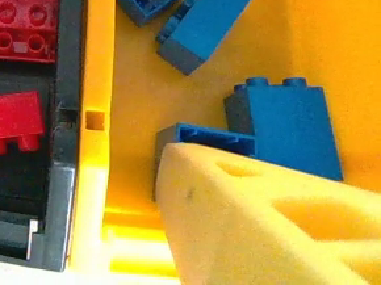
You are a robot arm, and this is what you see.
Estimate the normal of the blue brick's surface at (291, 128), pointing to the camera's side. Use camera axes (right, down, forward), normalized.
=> x=0.24, y=-0.12, z=-0.96
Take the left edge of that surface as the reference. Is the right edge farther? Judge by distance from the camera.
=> Yes
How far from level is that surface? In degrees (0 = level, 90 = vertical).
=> 1°
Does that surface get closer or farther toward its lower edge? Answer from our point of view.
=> Closer
